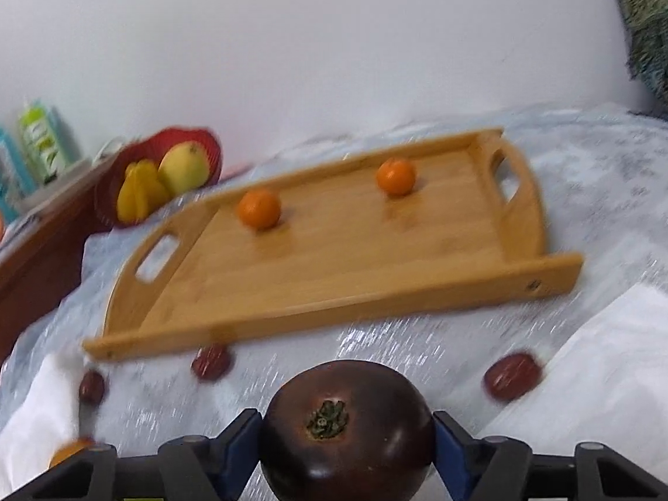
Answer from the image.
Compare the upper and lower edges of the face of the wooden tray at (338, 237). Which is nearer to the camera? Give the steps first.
Normal (right, down, forward): (-0.31, -0.81, -0.50)
Result: Lower
